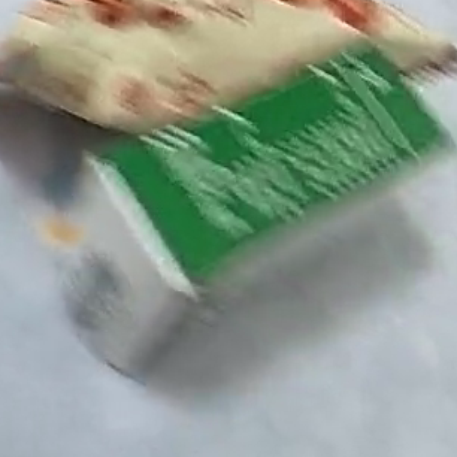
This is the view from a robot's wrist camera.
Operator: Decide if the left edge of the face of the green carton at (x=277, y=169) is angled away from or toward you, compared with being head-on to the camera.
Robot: toward me
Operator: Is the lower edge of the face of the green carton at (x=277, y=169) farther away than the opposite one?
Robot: nope
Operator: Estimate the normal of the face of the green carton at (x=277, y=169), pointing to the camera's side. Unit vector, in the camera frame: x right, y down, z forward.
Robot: (0.34, -0.53, -0.78)
